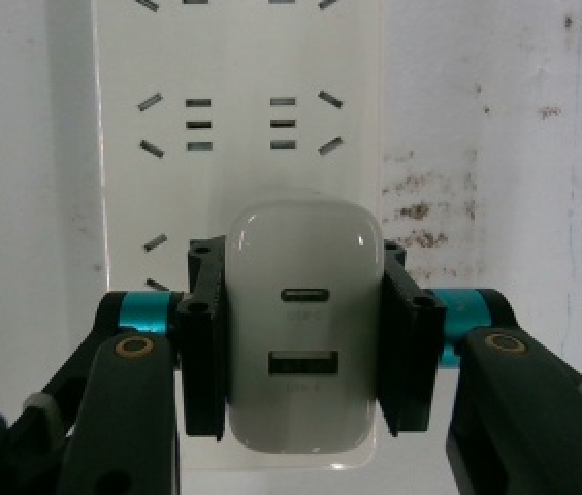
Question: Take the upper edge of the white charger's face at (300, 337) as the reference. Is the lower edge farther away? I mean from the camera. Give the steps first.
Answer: Normal (right, down, forward): x=0.10, y=0.15, z=-0.98
Result: Yes

